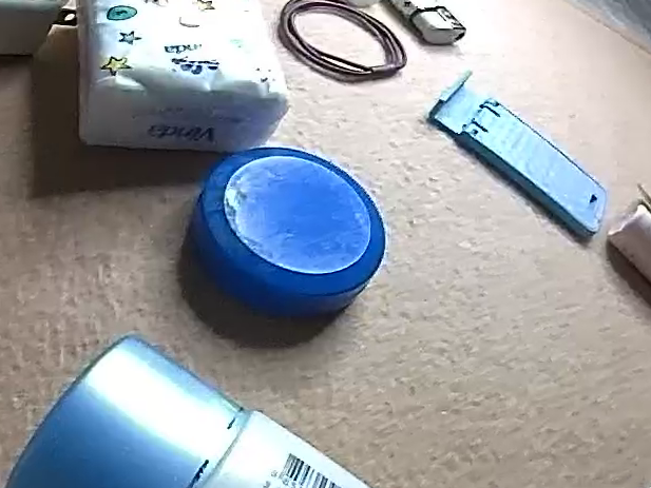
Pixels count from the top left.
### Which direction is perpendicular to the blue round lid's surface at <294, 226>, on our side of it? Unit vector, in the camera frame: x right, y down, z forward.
[0.38, -0.55, -0.74]

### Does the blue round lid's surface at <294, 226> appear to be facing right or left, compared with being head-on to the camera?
right

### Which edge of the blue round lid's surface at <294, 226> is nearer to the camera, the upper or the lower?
lower

